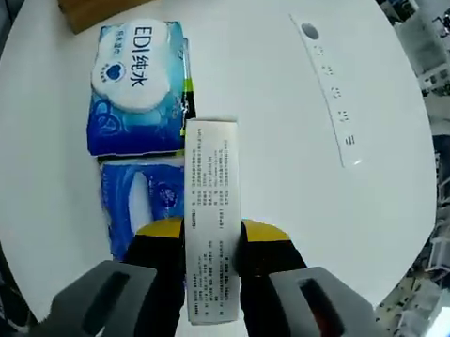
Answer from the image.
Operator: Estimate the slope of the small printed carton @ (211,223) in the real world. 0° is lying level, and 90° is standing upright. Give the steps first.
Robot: Ends: upper (212,118); lower (211,324)
Axis, lower to upper (right, down, forward): x=-0.01, y=-0.99, z=0.12
Up: x=0.25, y=-0.03, z=-0.97
Result: 5°
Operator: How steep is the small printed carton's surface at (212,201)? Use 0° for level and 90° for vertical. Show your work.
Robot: Normal (right, down, forward): x=0.17, y=-0.13, z=-0.98
Up: x=0.25, y=-0.03, z=-0.97
Result: 8°
